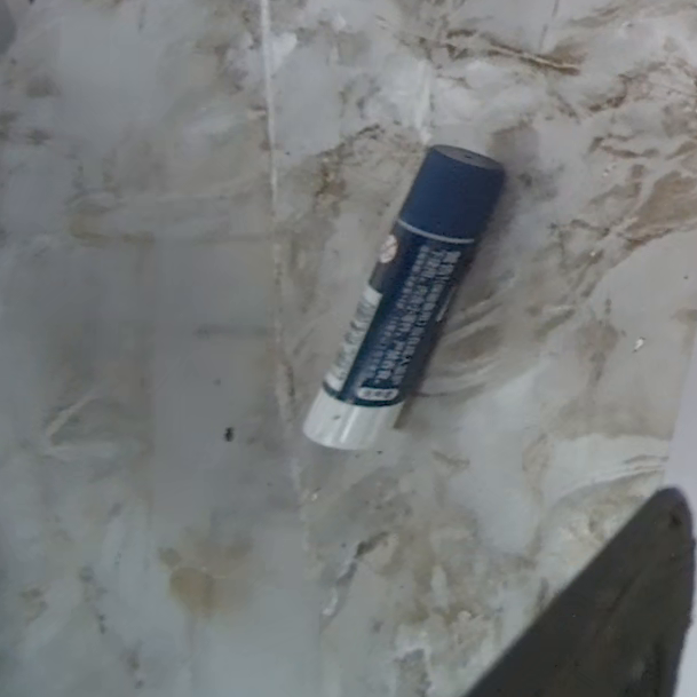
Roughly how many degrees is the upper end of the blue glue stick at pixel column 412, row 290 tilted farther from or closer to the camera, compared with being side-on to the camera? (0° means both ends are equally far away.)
closer by 18°
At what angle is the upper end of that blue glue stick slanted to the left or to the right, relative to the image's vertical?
right by 24°
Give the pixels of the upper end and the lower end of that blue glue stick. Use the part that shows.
column 472, row 151 and column 342, row 449
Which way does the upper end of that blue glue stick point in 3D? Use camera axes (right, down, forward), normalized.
[0.28, -0.89, -0.37]
